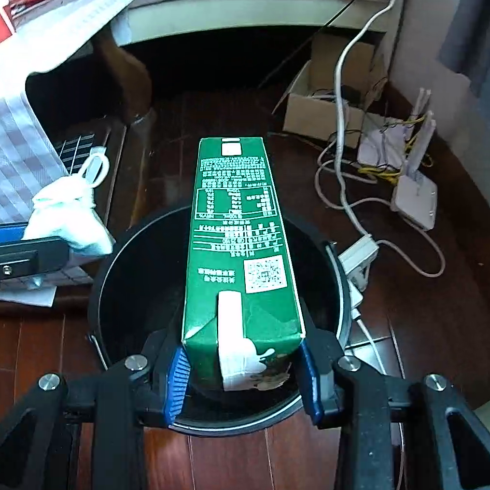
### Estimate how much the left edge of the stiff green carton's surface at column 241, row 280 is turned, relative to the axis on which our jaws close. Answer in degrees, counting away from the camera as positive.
1

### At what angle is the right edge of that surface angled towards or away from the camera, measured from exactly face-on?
0 deg

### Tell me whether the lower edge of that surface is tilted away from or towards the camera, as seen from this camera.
towards the camera

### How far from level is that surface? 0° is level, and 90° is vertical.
11 deg

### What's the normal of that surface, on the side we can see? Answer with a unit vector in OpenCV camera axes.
[0.01, -0.68, -0.74]

